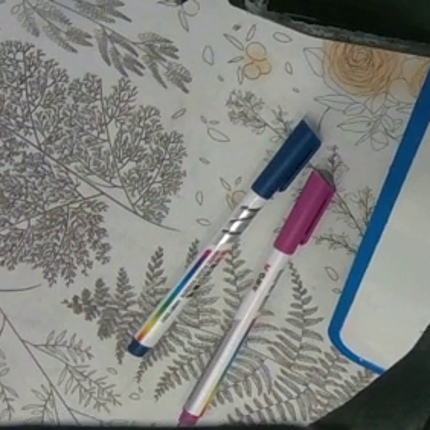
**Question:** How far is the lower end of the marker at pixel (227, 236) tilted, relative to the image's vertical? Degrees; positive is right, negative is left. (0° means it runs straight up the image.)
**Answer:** -39

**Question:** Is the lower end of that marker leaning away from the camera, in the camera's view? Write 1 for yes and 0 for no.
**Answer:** 1

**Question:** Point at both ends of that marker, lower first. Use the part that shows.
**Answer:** (131, 354) and (314, 129)

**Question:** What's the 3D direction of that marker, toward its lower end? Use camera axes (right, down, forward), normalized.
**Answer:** x=-0.59, y=0.78, z=0.23

